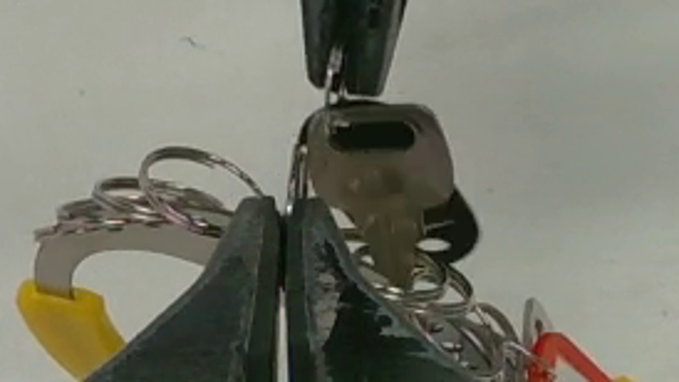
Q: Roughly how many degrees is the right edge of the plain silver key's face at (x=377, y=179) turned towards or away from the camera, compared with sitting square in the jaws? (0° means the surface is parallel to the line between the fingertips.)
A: 7 deg away
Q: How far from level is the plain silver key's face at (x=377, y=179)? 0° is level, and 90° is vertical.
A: 63 deg
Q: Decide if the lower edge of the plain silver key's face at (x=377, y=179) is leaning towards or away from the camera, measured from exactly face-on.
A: Away
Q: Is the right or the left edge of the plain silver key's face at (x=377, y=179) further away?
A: Right
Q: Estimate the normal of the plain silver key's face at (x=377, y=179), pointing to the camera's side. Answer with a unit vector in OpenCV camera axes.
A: (0.16, 0.35, -0.92)
